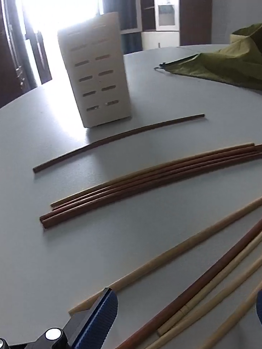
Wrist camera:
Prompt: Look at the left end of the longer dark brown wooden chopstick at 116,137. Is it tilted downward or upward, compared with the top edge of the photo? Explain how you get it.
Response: Ends: left 33,171; right 204,115
Result: downward

